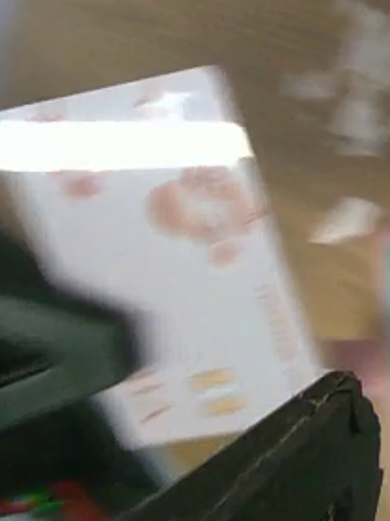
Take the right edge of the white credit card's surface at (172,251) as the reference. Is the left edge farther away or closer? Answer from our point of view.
Farther away

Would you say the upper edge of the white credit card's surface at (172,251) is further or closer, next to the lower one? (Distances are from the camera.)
Closer

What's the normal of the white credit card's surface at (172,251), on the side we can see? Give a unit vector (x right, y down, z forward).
(-0.53, 0.37, -0.76)

